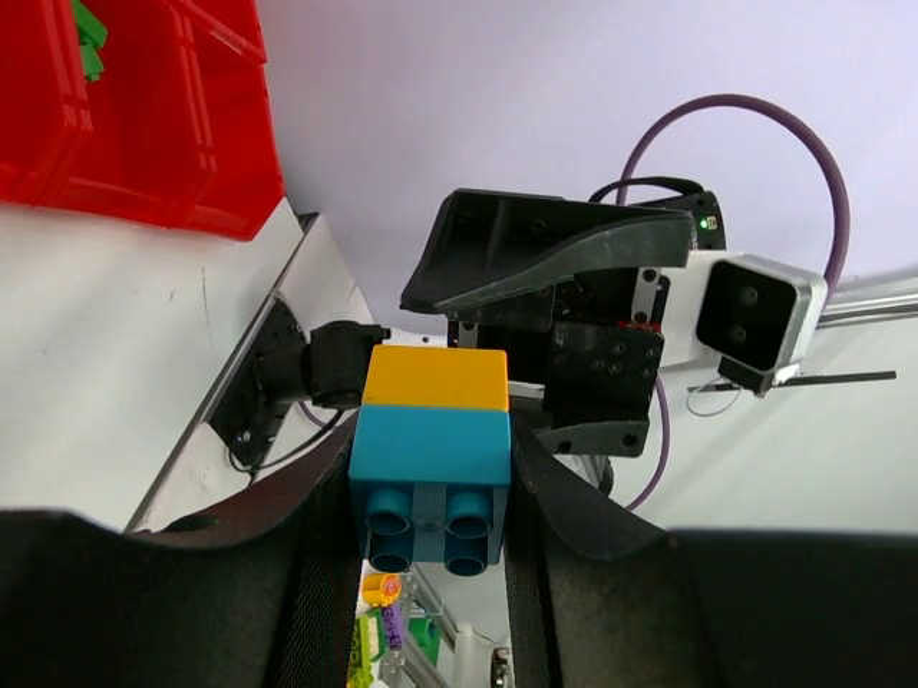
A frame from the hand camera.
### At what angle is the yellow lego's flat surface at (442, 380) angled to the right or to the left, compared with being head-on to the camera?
1° right

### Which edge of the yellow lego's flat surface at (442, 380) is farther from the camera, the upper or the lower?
Upper

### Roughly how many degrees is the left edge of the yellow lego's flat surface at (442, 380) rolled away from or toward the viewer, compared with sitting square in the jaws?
2° toward

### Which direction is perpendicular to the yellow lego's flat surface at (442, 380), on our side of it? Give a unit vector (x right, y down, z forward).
(0.03, -0.72, -0.69)

